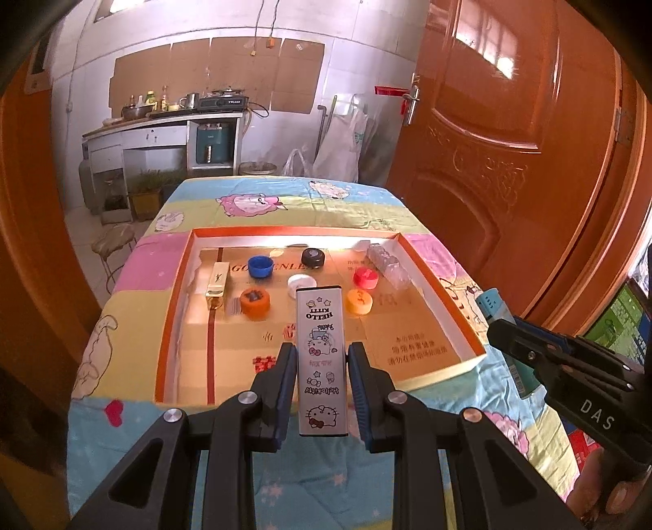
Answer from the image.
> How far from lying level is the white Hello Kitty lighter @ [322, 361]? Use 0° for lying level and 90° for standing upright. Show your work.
Ends: upper [322, 286]; lower [323, 436]
Axis, lower to upper (right, down, forward): x=-0.01, y=-0.89, z=0.45
Up: x=0.18, y=-0.79, z=-0.59
Result: 26 deg
